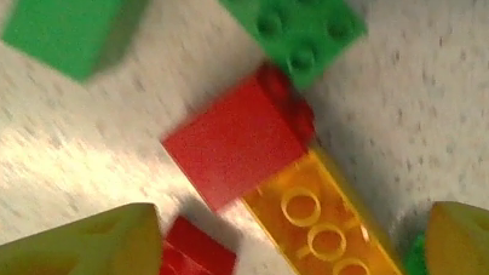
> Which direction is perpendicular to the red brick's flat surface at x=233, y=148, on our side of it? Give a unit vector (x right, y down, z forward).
x=-0.16, y=0.38, z=-0.91
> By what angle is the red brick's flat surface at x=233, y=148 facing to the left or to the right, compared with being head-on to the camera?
left by 11 deg
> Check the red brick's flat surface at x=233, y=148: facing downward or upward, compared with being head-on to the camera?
down
